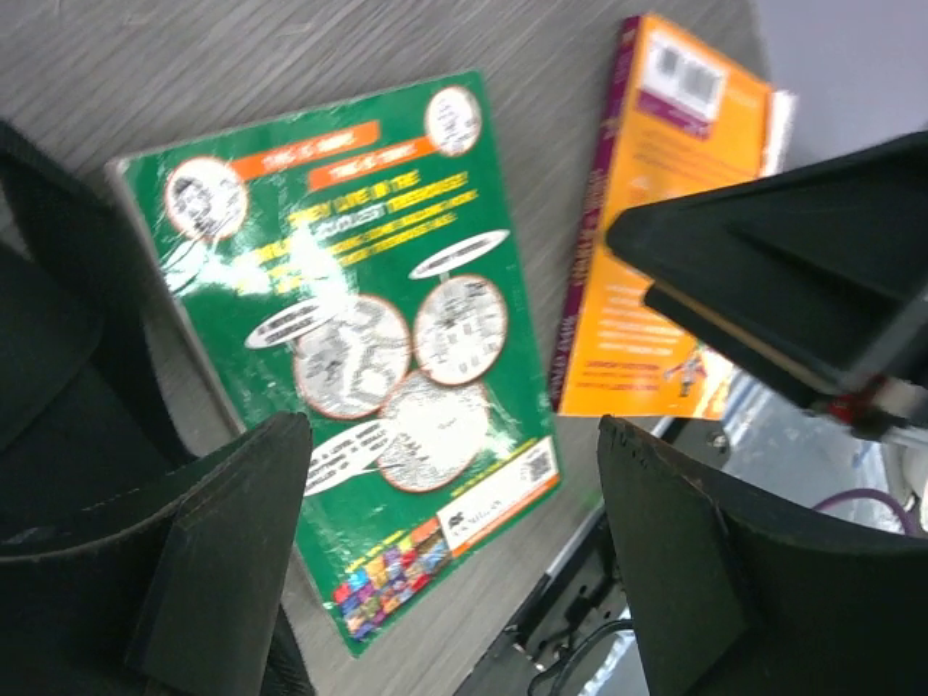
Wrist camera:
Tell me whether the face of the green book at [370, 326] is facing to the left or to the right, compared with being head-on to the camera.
To the right.
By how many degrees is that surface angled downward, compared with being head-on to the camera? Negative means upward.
12
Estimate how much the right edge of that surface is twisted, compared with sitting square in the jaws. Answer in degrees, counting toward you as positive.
-37
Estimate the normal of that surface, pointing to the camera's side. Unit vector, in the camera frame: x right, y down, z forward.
x=0.61, y=0.22, z=-0.76
